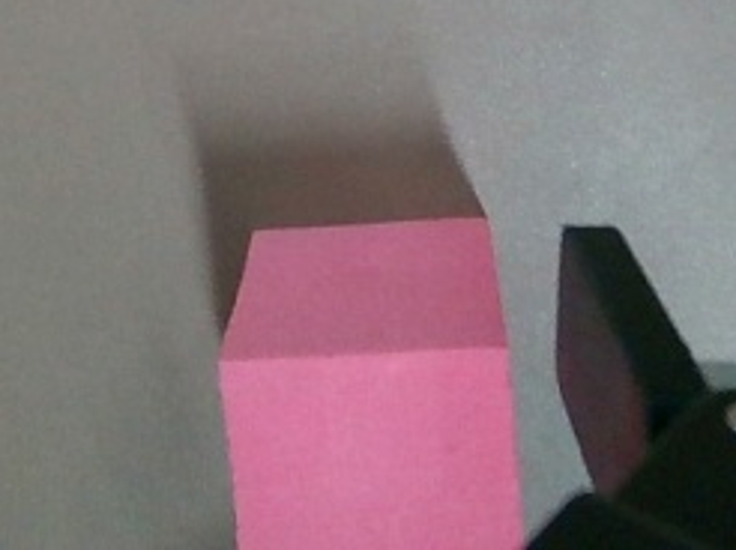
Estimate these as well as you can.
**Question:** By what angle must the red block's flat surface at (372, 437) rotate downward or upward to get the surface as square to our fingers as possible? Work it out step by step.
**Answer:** Normal (right, down, forward): x=-0.02, y=0.45, z=-0.89
Fingers: x=-0.06, y=-0.43, z=0.90
Result: turn it up by 2 deg

